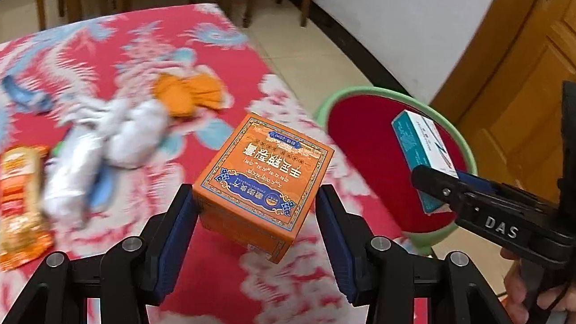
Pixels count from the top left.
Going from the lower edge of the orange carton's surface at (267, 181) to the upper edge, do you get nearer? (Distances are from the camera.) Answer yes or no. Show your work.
Normal (right, down, forward): x=0.19, y=-0.51, z=-0.84
Result: no
